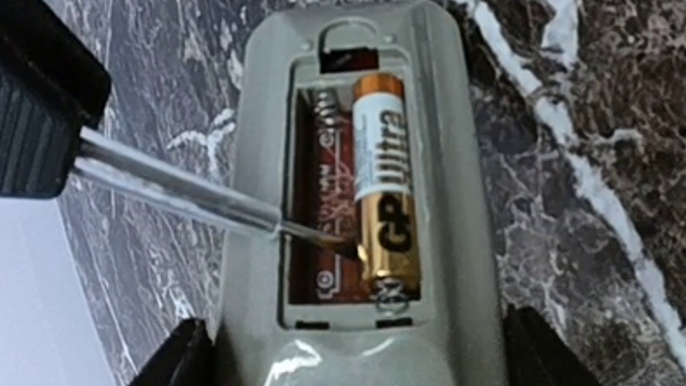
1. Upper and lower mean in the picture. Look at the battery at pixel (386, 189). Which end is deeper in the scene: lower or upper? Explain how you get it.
Ends: upper (378, 72); lower (393, 307)
Axis, lower to upper (right, down, forward): (-0.03, -0.92, 0.39)
Result: the upper end
